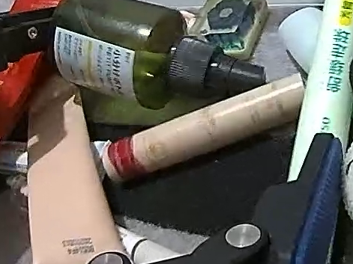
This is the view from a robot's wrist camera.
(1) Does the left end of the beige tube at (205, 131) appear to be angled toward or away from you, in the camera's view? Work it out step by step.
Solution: Ends: left (105, 172); right (305, 90)
Axis, right to left (right, down, forward): x=-0.88, y=0.37, z=0.30
Result: Away
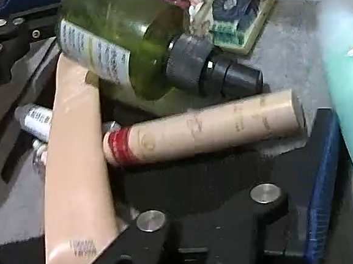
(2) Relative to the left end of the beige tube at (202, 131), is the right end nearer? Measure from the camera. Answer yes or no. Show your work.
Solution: Ends: right (301, 107); left (103, 153)
Axis, left to right (right, down, forward): x=0.85, y=-0.21, z=-0.47
Result: Yes
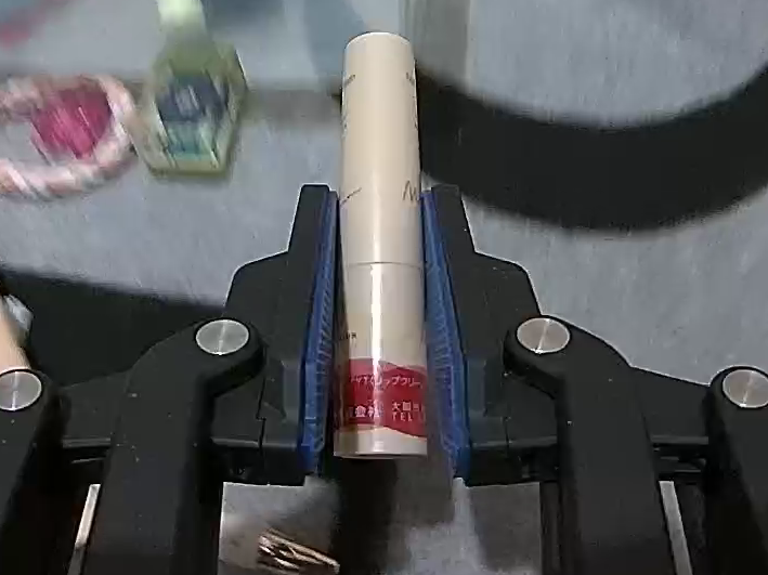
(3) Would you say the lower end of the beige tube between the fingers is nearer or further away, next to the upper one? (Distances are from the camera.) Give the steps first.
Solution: Ends: lower (385, 459); upper (379, 32)
Axis, upper to lower (right, down, forward): x=0.01, y=0.93, z=-0.37
Result: Nearer
